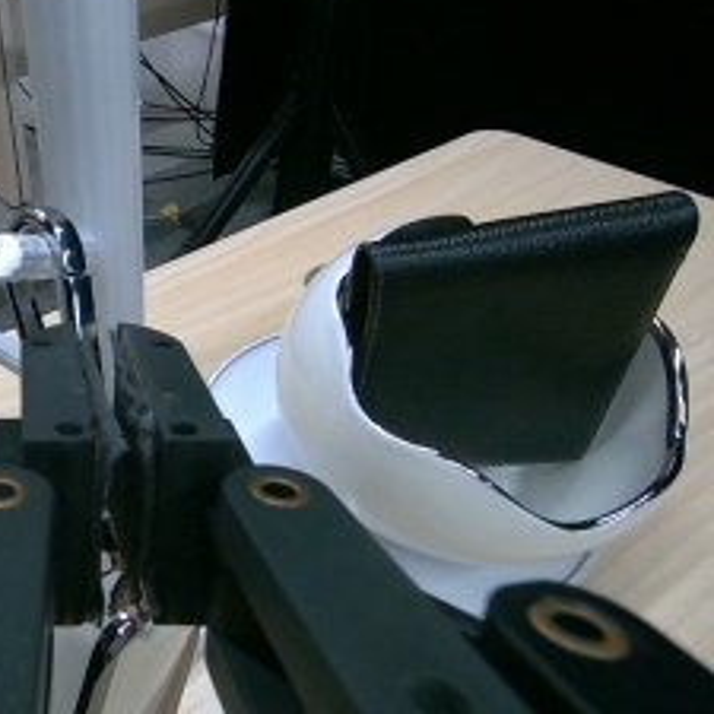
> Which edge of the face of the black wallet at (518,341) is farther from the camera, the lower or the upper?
lower
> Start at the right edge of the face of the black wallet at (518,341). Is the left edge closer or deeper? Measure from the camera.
closer
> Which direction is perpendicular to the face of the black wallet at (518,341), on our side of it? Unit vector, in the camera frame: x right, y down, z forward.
[0.33, 0.58, -0.75]
